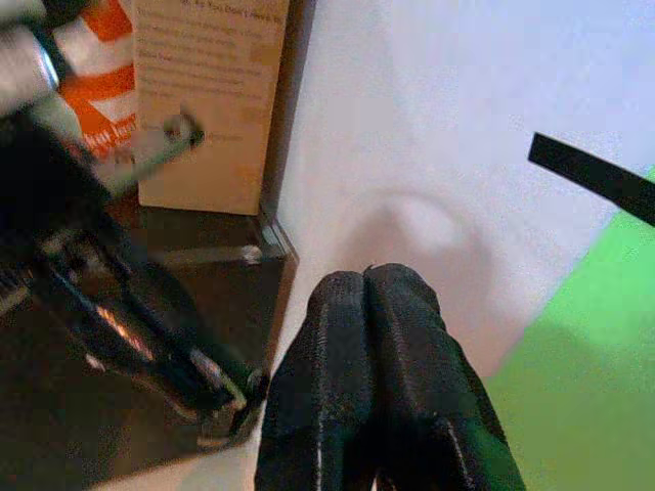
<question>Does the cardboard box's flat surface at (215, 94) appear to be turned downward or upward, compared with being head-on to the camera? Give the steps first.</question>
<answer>Normal (right, down, forward): [0.17, 0.55, -0.82]
Result: Down</answer>
